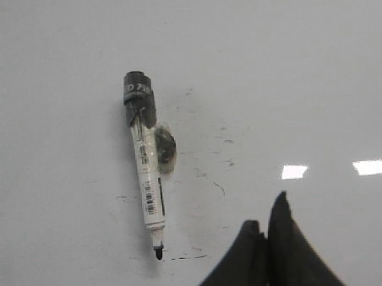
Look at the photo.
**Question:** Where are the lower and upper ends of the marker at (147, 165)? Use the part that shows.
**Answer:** (159, 259) and (134, 71)

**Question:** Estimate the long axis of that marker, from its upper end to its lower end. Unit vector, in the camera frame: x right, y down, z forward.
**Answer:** [0.13, 0.99, -0.08]

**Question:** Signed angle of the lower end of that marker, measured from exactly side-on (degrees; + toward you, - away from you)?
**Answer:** 3

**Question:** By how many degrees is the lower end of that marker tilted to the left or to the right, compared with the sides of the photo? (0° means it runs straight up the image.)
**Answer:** to the right by 7°

